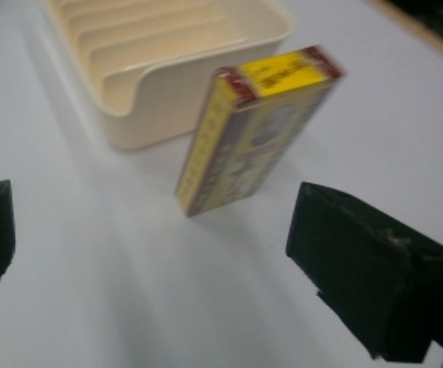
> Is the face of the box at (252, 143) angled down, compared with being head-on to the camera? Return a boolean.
true
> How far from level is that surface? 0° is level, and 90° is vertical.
88 deg
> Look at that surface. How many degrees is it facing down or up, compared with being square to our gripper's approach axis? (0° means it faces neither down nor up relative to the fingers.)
down by 42 deg
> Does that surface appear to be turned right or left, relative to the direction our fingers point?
right
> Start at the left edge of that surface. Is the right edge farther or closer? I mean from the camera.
farther
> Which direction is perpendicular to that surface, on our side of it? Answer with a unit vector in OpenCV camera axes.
[0.44, 0.82, -0.36]
